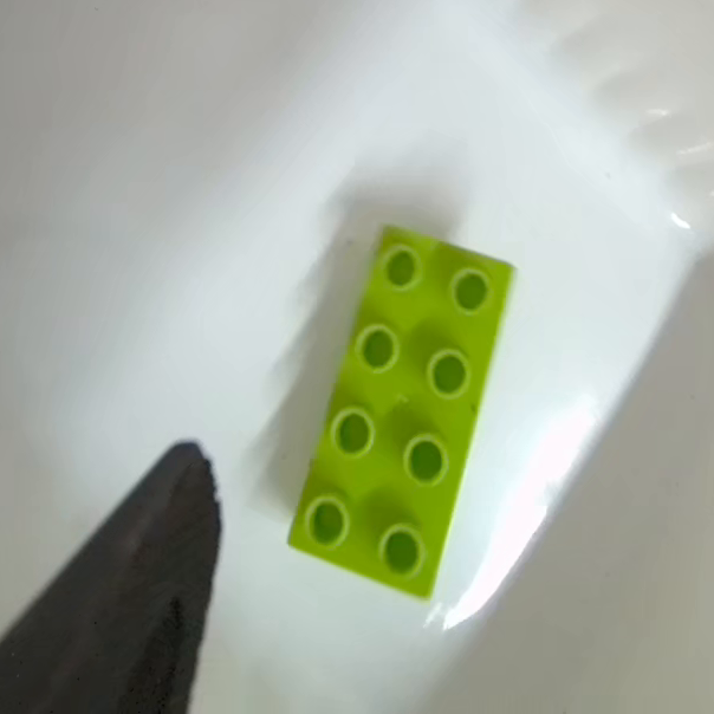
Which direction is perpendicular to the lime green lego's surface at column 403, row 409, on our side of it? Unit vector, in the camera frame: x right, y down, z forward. (-0.11, 0.05, -0.99)
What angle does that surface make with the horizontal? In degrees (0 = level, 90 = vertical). 19 degrees
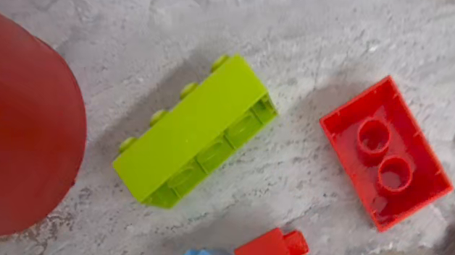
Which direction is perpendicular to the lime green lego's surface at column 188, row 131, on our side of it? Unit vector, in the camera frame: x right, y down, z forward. (-0.25, -0.22, -0.94)
